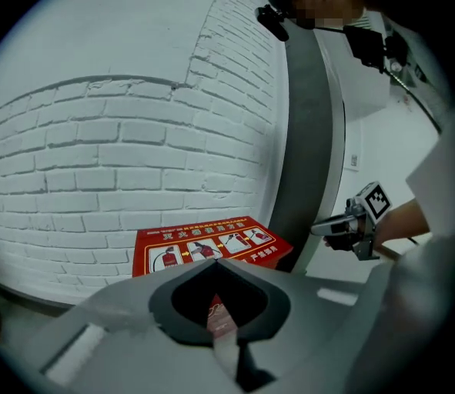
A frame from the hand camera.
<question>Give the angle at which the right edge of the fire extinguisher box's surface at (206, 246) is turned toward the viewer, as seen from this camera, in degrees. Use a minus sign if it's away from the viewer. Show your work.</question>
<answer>Normal (right, down, forward): (0.15, -0.94, -0.29)
Result: -8</answer>
